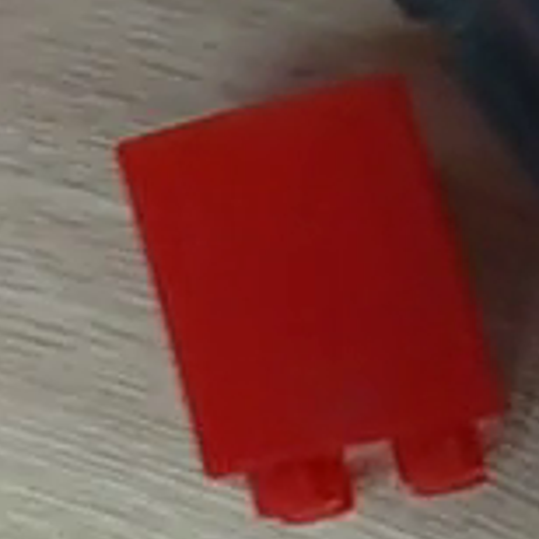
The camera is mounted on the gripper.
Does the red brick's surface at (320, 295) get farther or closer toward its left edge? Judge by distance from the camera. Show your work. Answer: Normal (right, down, forward): x=-0.18, y=-0.20, z=-0.96
Result: Farther.
